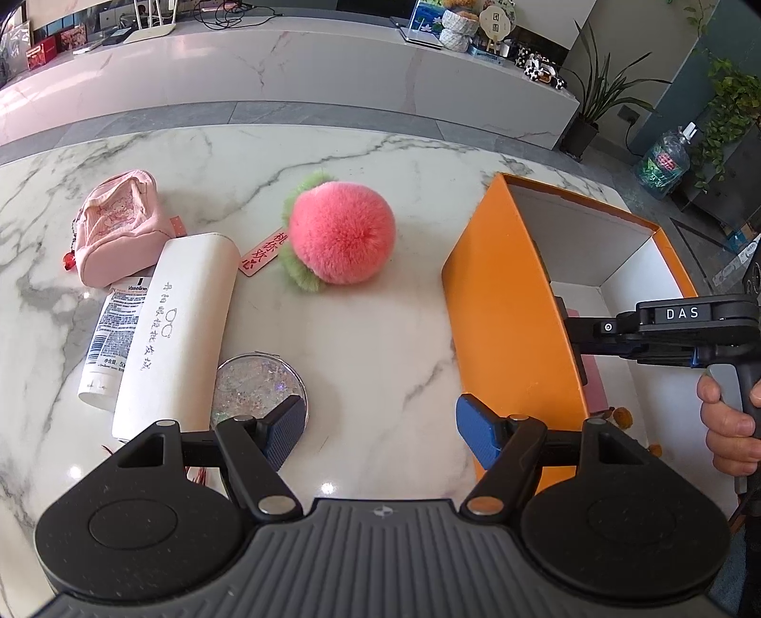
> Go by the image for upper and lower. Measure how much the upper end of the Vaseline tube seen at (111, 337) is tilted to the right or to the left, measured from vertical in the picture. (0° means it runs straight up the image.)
Right by 17 degrees.
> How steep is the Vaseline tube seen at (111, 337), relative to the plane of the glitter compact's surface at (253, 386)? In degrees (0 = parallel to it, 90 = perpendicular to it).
14 degrees.
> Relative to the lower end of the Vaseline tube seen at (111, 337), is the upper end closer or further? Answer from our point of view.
Further.
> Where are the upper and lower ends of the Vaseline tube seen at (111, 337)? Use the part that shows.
(136, 270) and (93, 406)
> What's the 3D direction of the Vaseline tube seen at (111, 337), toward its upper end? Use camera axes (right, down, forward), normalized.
[-0.24, -0.70, 0.68]
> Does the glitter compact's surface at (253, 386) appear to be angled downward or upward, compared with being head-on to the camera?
Up.
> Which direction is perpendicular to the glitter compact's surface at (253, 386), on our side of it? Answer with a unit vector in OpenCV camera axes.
[0.21, -0.52, -0.83]
